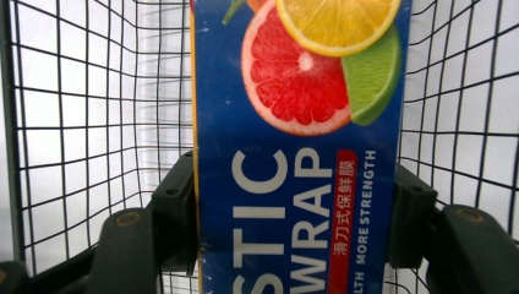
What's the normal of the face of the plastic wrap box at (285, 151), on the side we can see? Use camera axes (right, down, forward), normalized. (-0.04, 0.20, -0.98)
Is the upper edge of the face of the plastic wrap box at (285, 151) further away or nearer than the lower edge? Nearer.
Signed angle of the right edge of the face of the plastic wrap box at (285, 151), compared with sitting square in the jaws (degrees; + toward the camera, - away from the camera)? 2
